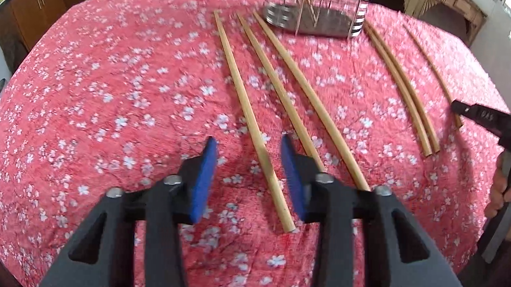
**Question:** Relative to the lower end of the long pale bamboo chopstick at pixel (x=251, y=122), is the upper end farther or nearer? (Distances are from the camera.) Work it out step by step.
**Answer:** Ends: upper (x=215, y=11); lower (x=290, y=232)
Axis, lower to upper (right, down, forward): [-0.29, -0.87, 0.40]
Result: farther

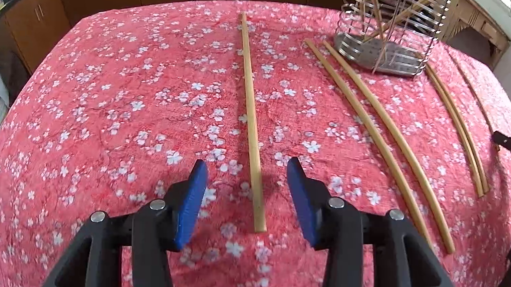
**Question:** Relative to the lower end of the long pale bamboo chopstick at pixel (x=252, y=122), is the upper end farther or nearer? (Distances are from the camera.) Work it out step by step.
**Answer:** Ends: upper (x=243, y=11); lower (x=260, y=232)
Axis, lower to upper (right, down, forward): [-0.07, -0.86, 0.50]
Result: farther

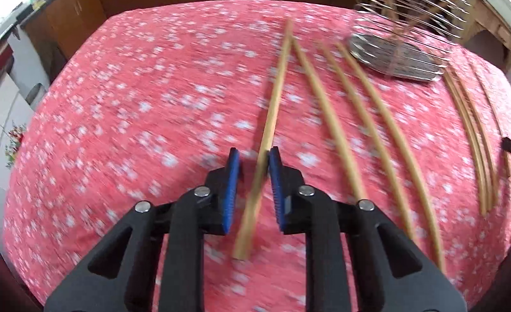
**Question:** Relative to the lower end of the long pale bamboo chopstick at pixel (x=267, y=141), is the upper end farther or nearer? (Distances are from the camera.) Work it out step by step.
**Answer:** Ends: upper (x=290, y=19); lower (x=238, y=259)
Axis, lower to upper (right, down, forward): [0.22, -0.90, 0.39]
Result: farther

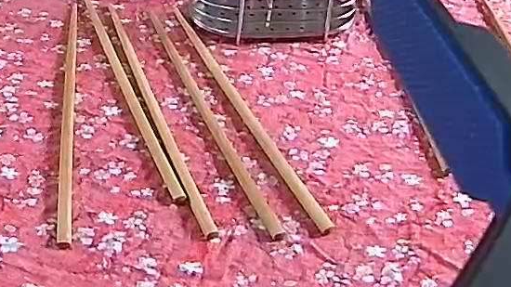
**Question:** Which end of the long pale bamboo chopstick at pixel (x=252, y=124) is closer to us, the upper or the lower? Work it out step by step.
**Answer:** Ends: lower (x=329, y=231); upper (x=177, y=13)
Axis, upper to lower (right, down, forward): [0.42, 0.64, -0.64]
Result: lower

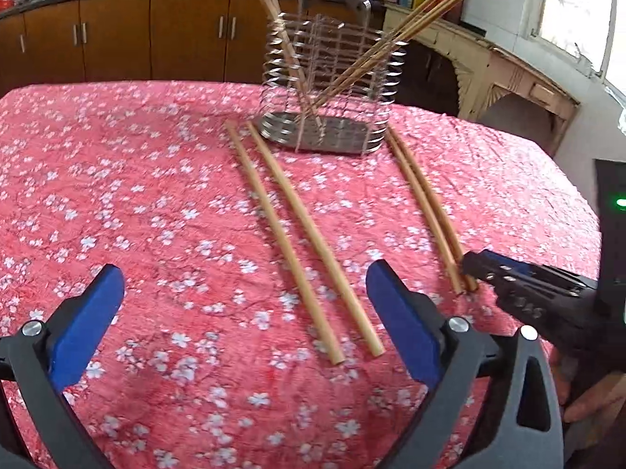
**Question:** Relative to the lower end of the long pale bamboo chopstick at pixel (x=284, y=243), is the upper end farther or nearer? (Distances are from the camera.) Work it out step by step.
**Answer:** Ends: upper (x=227, y=121); lower (x=339, y=363)
Axis, lower to upper (right, down, forward): [-0.42, -0.75, 0.52]
Result: farther

